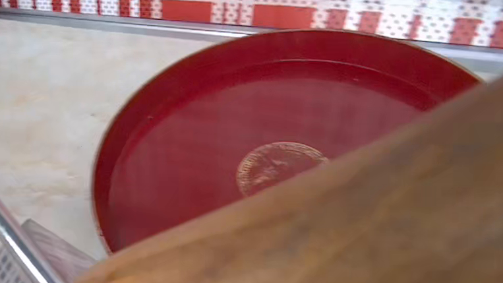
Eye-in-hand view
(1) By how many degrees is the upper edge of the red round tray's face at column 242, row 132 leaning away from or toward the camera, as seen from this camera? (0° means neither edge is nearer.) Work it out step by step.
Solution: Normal (right, down, forward): (0.01, -0.73, -0.68)
Result: Away from the camera by 48 degrees
